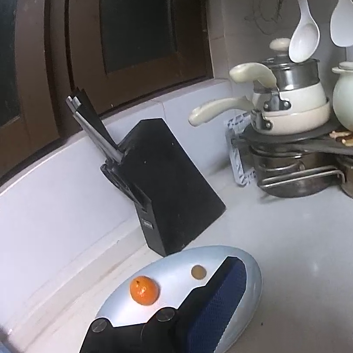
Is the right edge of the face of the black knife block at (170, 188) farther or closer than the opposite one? Farther
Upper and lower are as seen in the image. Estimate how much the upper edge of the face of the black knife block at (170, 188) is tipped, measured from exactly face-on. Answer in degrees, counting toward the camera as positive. 12
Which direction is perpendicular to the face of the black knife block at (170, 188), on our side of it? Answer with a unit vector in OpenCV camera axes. x=0.54, y=0.15, z=-0.83
